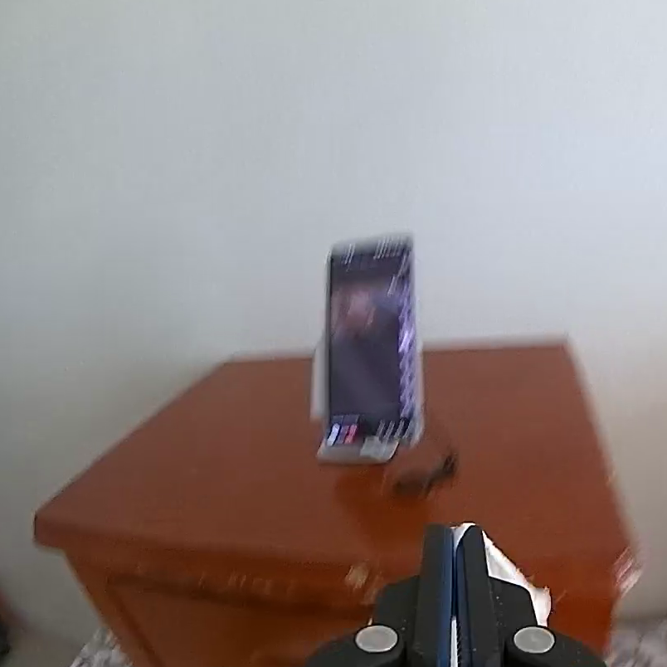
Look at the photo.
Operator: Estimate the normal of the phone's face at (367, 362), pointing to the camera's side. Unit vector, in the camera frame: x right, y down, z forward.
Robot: (-0.49, -0.14, -0.86)
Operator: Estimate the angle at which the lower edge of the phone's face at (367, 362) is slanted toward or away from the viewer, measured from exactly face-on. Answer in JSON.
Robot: {"direction": "toward", "degrees": 6}
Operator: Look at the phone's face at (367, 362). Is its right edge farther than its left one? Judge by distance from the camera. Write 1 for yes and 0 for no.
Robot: 0
